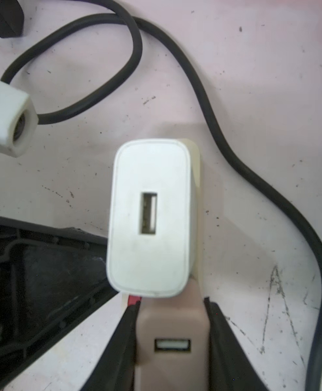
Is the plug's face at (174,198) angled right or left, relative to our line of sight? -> left
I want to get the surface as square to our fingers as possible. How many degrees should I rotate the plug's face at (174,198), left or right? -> turn it right by 12 degrees
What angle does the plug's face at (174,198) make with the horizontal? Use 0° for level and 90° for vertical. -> 1 degree
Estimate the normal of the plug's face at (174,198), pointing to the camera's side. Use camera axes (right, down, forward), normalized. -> (-0.21, -0.15, -0.97)
